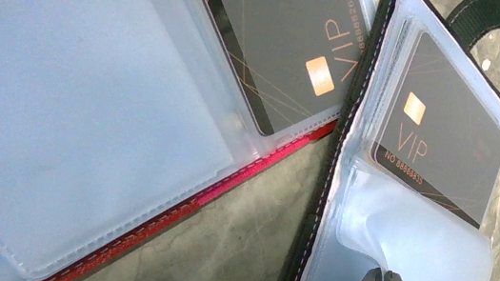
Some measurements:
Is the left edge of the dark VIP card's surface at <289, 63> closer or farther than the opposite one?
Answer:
closer
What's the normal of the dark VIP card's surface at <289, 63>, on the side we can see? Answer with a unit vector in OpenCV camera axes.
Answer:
(0.46, -0.01, -0.89)
